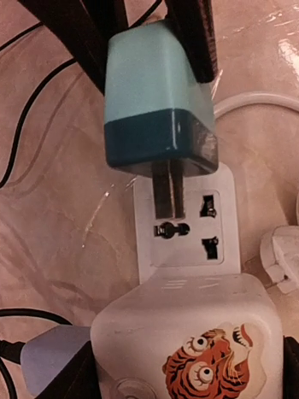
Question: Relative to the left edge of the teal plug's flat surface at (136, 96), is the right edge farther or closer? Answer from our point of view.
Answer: closer

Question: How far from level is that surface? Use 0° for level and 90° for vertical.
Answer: 1°

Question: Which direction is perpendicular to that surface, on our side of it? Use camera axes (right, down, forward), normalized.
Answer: [-0.37, -0.06, -0.93]

